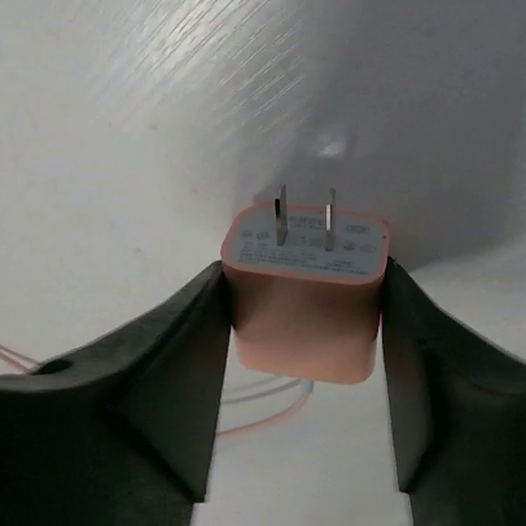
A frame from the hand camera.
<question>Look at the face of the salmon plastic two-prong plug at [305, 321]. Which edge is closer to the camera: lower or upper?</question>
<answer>the upper edge</answer>
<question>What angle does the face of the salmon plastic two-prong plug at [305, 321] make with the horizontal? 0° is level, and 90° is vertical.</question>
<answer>4 degrees</answer>
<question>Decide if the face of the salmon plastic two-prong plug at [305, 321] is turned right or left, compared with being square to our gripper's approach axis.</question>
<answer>left</answer>
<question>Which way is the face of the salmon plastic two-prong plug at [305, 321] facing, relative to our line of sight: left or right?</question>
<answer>left</answer>
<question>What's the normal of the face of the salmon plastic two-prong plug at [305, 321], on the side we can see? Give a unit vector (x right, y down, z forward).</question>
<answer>x=-0.26, y=0.63, z=-0.73</answer>
